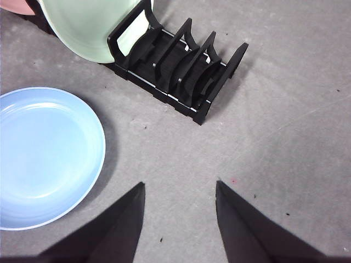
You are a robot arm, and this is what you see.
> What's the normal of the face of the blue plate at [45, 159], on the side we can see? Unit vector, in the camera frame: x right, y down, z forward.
x=0.05, y=-0.36, z=-0.93
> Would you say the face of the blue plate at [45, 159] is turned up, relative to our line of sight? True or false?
True.
